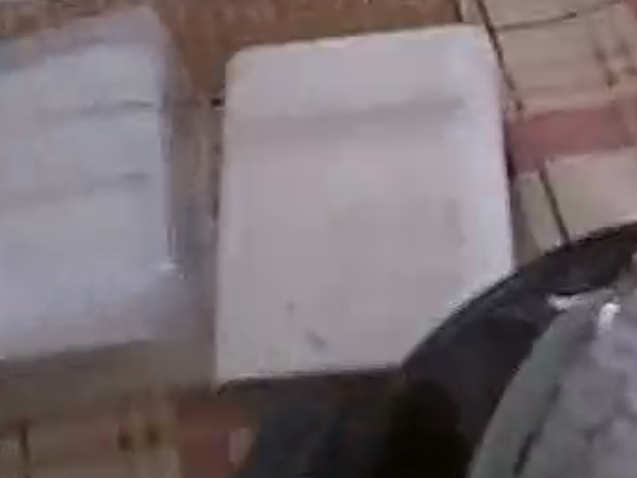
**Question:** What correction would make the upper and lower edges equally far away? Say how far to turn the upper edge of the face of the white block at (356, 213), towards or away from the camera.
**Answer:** turn it 35° towards the camera

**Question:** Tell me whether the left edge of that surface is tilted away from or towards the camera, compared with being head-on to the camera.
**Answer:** away from the camera

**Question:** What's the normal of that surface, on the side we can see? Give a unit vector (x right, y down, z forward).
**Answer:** x=-0.22, y=-0.54, z=-0.81

